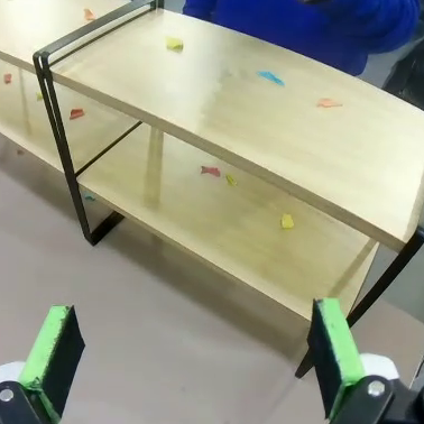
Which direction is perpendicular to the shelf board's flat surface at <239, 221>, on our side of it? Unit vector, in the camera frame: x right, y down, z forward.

[0.06, -0.63, -0.78]

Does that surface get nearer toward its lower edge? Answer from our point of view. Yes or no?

yes

